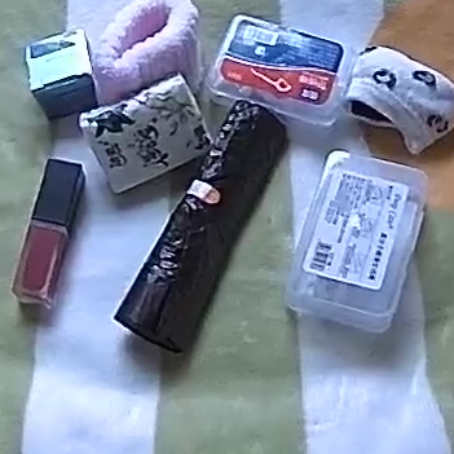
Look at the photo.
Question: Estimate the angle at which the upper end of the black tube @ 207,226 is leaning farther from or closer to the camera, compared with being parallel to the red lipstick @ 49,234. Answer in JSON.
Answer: {"direction": "farther", "degrees": 4}

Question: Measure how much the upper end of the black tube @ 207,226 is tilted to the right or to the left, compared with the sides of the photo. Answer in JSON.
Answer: {"direction": "right", "degrees": 26}

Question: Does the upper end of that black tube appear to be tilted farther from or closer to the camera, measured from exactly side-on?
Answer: farther

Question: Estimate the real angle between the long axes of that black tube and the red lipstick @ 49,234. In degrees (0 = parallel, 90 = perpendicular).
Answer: 16 deg

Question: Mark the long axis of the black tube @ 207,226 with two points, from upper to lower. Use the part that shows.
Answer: 265,108 and 148,344

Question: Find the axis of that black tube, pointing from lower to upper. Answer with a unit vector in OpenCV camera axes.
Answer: x=0.40, y=-0.84, z=0.37

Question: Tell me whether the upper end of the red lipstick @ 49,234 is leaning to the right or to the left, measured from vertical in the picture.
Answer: right

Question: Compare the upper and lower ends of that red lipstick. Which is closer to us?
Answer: lower

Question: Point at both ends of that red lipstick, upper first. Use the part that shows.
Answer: 67,160 and 32,308

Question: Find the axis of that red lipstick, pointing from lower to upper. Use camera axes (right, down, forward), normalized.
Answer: x=0.15, y=-0.95, z=0.29

